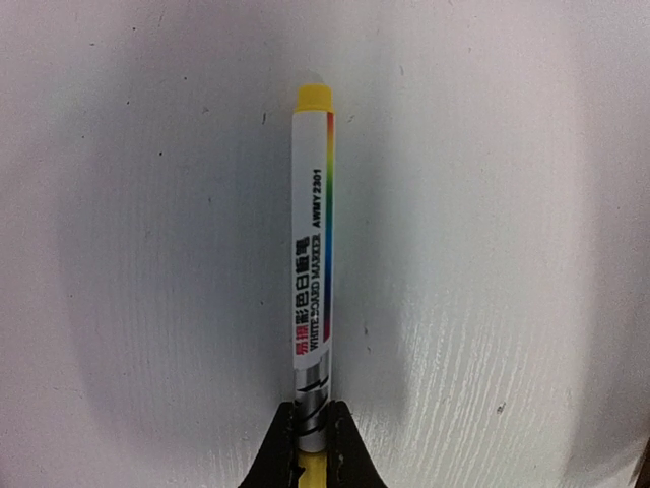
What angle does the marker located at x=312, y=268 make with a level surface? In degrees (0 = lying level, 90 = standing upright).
3°
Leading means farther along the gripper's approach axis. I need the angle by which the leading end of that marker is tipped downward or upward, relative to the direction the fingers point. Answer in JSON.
{"direction": "up", "degrees": 72}
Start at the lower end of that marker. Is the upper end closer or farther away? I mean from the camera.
closer
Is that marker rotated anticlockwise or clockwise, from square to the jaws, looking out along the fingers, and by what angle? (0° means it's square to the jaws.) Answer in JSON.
{"direction": "none", "degrees": 0}
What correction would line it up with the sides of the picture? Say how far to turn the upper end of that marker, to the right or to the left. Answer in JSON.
{"turn": "none", "degrees": 0}
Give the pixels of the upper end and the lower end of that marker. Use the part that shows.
x=313, y=84 and x=312, y=452
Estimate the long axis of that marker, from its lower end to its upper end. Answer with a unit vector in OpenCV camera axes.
x=0.01, y=-0.99, z=-0.15
